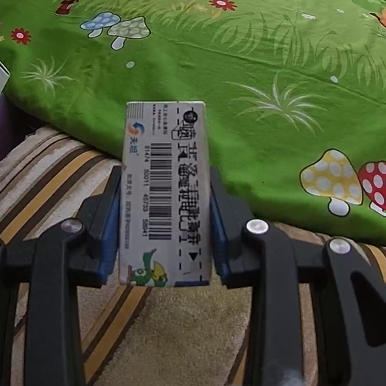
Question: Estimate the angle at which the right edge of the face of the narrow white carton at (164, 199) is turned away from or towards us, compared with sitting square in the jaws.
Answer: 3 deg towards us.

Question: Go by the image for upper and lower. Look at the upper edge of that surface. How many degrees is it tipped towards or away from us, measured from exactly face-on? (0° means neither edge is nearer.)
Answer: 13 deg away from us.

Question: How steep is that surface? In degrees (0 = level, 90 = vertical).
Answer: 7 deg.

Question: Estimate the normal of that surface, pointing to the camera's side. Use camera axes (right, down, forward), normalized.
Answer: (0.04, -0.24, -0.97)

